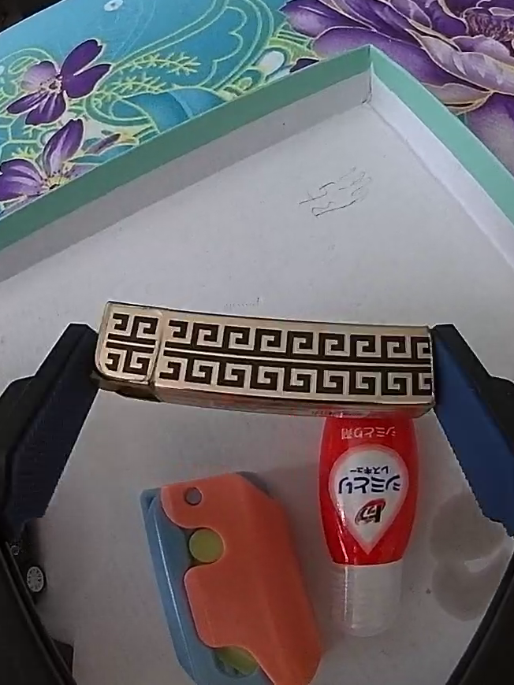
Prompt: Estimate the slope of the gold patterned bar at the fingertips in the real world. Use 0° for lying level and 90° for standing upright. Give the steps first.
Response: Ends: left (x=98, y=339); right (x=435, y=377)
Axis, right to left (right, down, forward): (-0.99, -0.12, 0.06)
Up: (-0.18, -0.28, -0.94)
Result: 9°.

